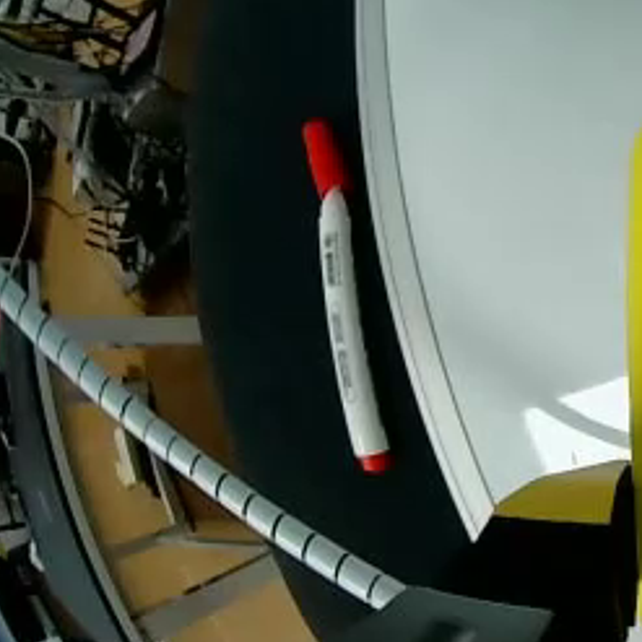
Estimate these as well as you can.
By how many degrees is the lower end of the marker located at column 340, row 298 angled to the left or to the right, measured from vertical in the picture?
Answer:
Right by 7 deg.
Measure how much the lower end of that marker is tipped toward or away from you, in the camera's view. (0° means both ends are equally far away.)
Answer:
Toward by 8 deg.
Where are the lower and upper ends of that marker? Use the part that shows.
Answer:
column 376, row 473 and column 331, row 119
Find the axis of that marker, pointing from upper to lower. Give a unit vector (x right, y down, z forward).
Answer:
(0.13, 0.99, -0.10)
